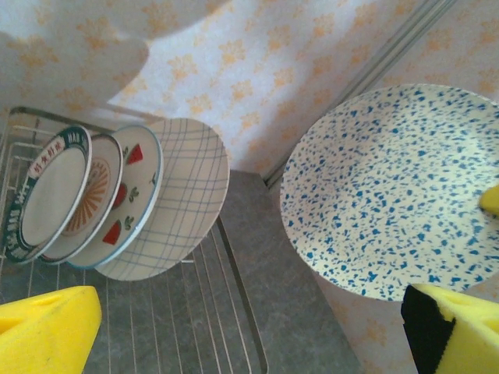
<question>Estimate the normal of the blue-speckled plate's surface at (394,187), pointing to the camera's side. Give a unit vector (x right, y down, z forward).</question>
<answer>[-0.52, -0.41, -0.75]</answer>
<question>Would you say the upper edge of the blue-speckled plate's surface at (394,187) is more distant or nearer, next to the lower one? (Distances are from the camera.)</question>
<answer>More distant.</answer>
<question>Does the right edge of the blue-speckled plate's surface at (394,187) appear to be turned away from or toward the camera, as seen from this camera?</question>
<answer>Toward.</answer>
